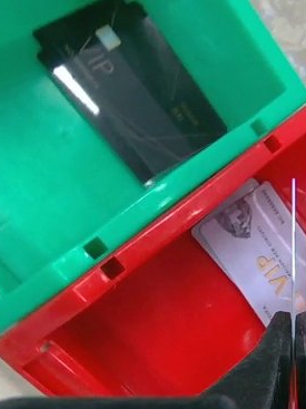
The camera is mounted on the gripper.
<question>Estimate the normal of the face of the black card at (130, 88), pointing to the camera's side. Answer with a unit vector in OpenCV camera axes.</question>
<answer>(0.15, -0.14, -0.98)</answer>
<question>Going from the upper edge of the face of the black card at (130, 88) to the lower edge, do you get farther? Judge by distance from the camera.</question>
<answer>No.</answer>
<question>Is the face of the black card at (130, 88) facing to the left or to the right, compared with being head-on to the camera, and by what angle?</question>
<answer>8 degrees to the right.</answer>
